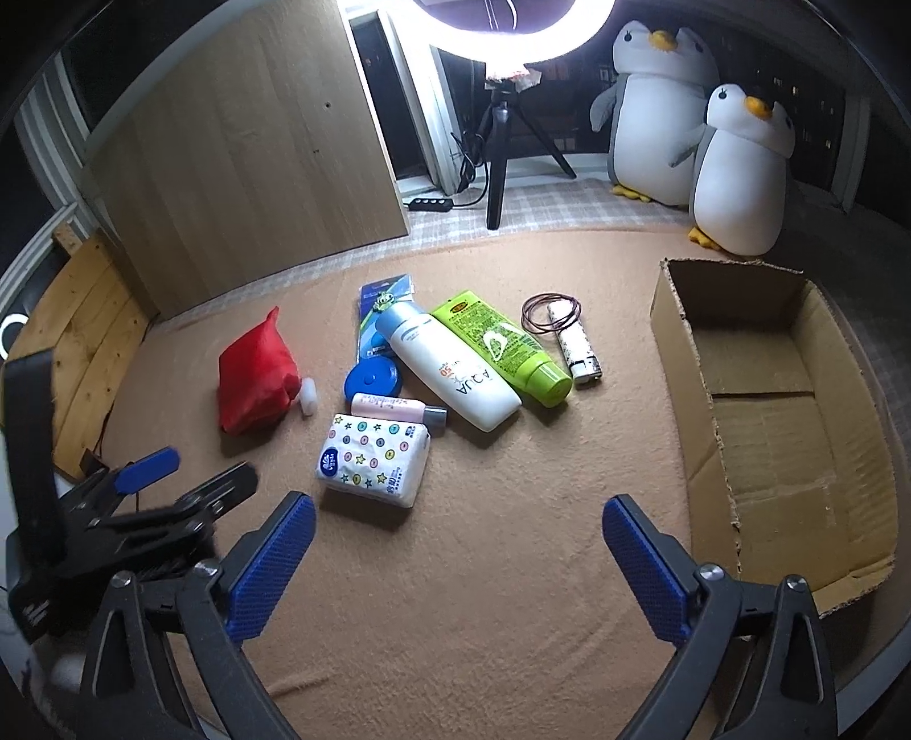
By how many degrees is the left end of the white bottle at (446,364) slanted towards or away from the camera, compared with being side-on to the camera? away by 33°
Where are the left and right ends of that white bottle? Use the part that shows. (388,306) and (505,422)
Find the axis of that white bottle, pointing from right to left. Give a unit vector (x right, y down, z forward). (-0.62, -0.62, 0.49)
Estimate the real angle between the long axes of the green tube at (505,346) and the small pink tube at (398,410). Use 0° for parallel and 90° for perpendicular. 57°
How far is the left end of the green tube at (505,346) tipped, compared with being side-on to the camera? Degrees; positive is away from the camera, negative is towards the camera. 44
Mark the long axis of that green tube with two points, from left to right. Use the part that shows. (446,294) and (563,400)
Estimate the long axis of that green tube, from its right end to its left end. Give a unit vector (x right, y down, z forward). (-0.46, -0.54, 0.70)
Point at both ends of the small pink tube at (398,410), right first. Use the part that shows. (446,418) and (351,402)
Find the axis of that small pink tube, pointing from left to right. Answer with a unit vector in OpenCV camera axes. (0.99, 0.16, -0.02)
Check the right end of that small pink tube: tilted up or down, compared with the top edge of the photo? down
